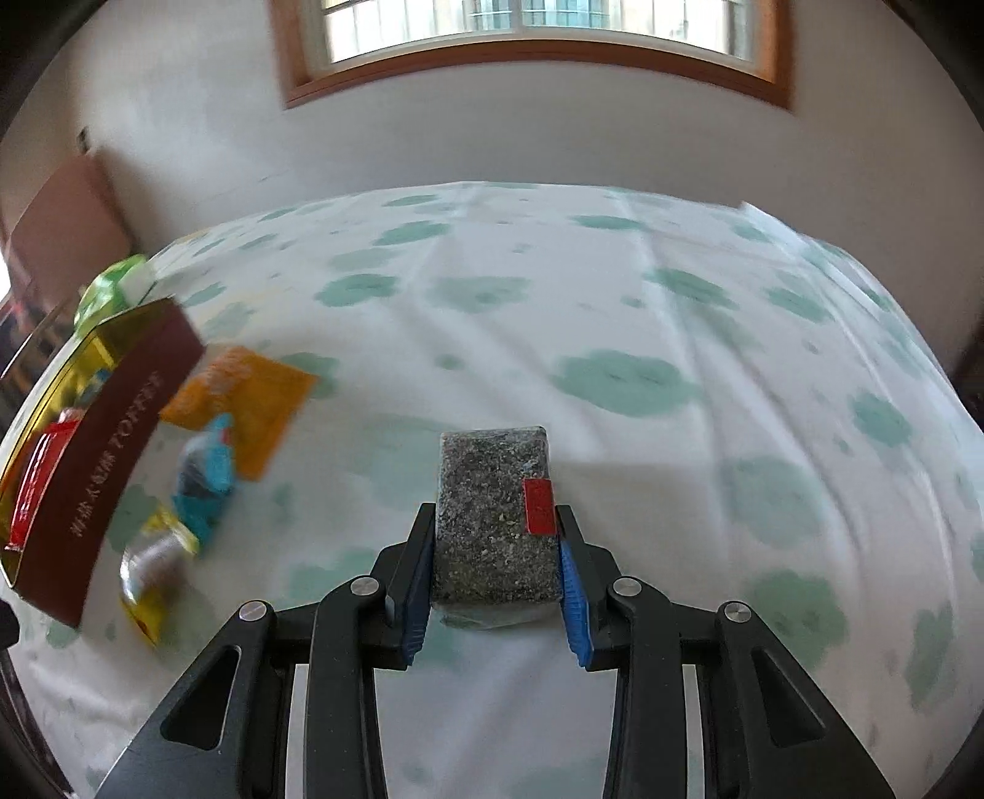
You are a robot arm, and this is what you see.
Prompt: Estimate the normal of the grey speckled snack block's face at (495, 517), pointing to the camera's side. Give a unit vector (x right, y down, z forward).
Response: x=-0.04, y=-0.65, z=-0.76

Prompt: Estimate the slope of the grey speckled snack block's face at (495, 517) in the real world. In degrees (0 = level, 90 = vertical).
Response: 2°

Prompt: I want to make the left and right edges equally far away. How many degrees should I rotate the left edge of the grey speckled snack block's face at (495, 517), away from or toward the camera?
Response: turn it toward the camera by 2°

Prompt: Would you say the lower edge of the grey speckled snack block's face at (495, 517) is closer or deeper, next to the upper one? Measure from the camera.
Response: closer

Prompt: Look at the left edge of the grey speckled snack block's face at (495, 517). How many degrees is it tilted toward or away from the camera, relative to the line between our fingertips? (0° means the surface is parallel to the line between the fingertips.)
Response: away by 2°

